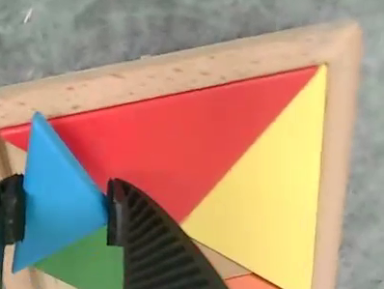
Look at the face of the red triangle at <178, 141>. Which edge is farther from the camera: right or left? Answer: right
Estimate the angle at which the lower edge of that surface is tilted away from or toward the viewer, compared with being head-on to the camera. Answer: away by 28°
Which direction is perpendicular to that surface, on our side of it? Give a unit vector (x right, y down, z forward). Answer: (0.38, 0.44, -0.81)
